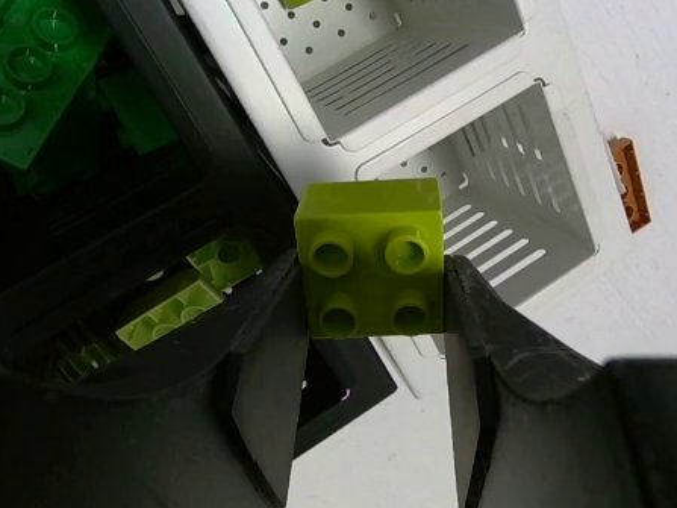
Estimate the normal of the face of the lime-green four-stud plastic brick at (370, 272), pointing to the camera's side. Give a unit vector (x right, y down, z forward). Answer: (-0.09, 0.45, -0.89)
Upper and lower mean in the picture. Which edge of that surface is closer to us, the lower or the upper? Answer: Upper.
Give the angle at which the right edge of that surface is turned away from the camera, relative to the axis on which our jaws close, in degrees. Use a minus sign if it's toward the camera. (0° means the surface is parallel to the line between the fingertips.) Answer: 0
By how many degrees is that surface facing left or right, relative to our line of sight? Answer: Left by 3°.
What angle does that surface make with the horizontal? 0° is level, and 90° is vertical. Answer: 22°.
